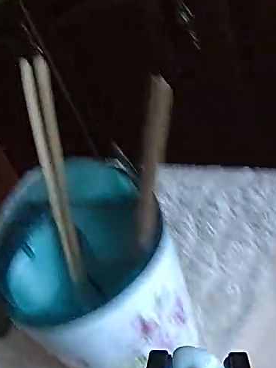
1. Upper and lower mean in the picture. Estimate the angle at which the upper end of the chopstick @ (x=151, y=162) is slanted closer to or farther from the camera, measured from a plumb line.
2° farther.
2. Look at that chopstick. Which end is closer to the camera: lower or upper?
Upper.
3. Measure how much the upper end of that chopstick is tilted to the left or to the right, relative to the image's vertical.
8° right.
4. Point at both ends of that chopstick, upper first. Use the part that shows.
(x=163, y=76) and (x=140, y=248)
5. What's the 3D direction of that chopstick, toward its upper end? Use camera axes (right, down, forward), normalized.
x=0.10, y=-0.88, z=-0.46
